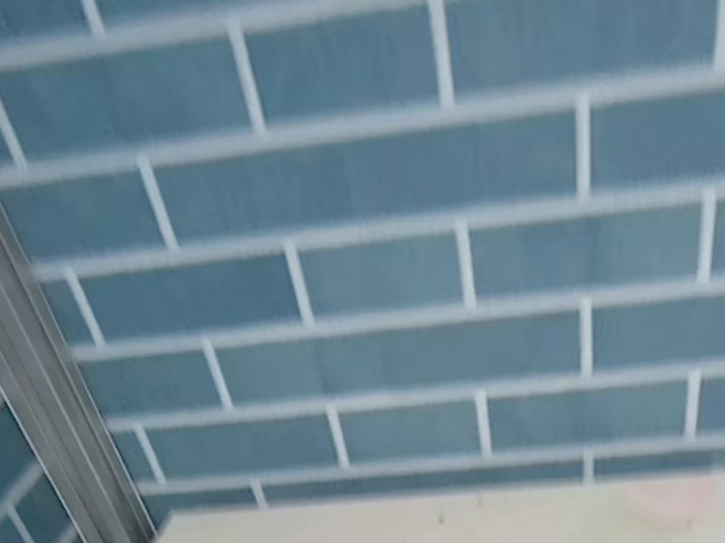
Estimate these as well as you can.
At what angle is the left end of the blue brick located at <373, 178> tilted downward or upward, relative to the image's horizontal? Down by 8°.
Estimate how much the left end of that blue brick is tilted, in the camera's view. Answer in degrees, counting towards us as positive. -14
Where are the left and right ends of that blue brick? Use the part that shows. <165, 207> and <575, 151>
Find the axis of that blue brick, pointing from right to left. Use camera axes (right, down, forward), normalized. [-0.95, 0.13, 0.26]
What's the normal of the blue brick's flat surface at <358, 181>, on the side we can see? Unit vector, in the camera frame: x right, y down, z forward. [-0.21, 0.29, -0.93]
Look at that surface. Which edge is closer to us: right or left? Right.
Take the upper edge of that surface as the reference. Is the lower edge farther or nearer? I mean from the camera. Farther.
